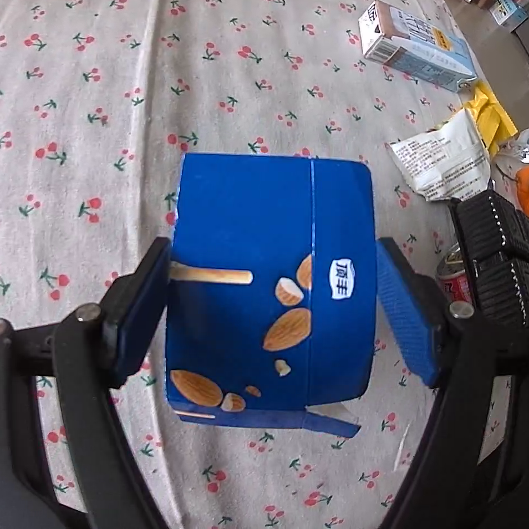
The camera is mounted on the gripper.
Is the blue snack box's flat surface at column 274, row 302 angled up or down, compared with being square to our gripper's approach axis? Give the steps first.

Normal (right, down, forward): (0.04, -0.11, -0.99)
Fingers: (0.01, -0.55, 0.84)
Result: up

